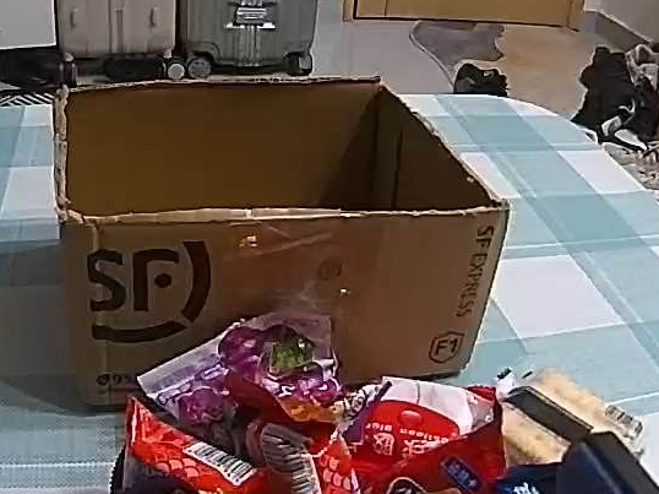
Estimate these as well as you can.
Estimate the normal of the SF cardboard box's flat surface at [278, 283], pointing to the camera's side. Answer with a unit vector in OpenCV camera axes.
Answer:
[0.26, 0.53, -0.81]
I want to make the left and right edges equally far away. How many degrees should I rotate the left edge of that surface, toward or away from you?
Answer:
turn it 14 degrees away from me
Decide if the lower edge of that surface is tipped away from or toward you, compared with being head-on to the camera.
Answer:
away
